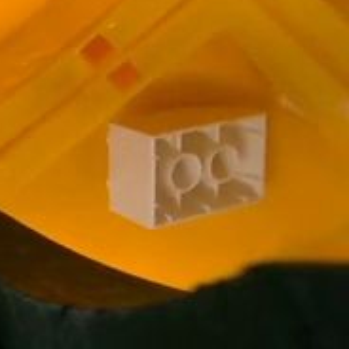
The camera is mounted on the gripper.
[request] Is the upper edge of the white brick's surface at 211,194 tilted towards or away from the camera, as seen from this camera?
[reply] towards the camera
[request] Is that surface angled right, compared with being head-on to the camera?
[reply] yes
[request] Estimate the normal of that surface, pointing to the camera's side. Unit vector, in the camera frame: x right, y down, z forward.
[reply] x=0.67, y=0.26, z=-0.69
